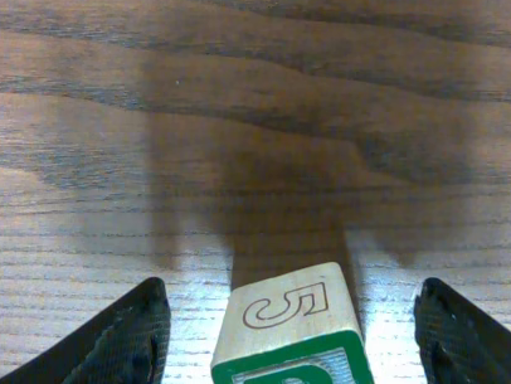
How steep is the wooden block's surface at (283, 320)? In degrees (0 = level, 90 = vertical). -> 87°
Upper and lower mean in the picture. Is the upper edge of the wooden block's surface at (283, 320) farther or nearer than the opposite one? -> farther
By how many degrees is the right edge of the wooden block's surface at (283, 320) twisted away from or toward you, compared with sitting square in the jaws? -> toward me by 17°
